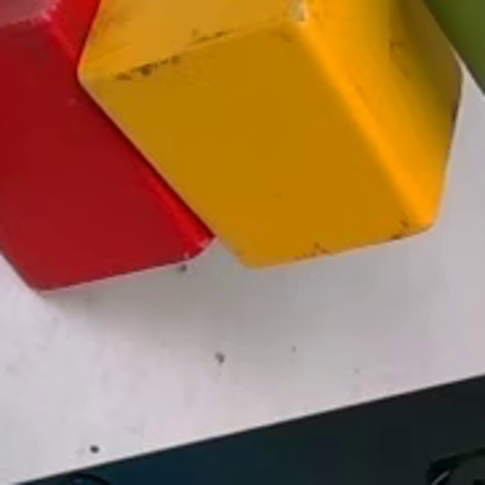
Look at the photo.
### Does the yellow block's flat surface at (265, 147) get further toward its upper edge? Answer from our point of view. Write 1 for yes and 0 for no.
0

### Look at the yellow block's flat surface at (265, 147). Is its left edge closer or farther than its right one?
farther

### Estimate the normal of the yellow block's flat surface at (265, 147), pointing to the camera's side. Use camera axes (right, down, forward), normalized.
(-0.34, 0.71, -0.62)

